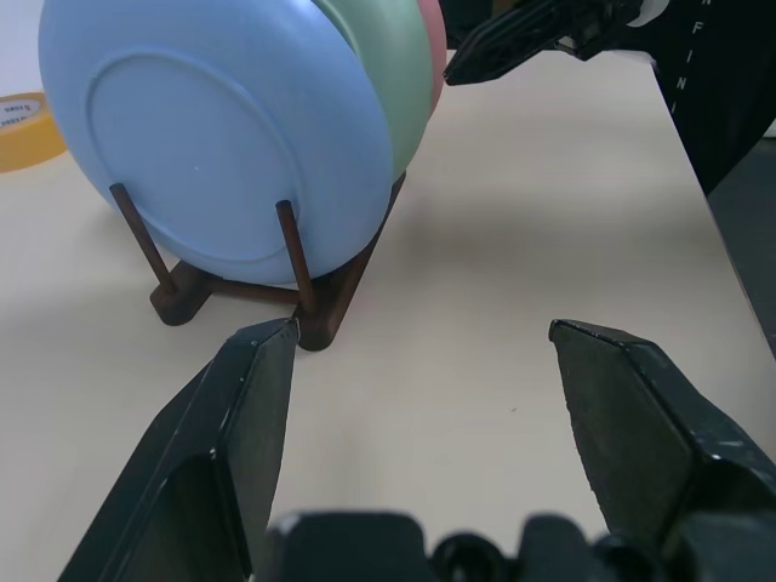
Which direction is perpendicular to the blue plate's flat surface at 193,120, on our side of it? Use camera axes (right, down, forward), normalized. [-0.22, 0.70, -0.67]
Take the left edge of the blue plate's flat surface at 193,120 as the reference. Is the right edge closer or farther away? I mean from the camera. Closer.
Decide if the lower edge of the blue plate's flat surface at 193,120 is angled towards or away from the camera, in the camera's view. Away from the camera.
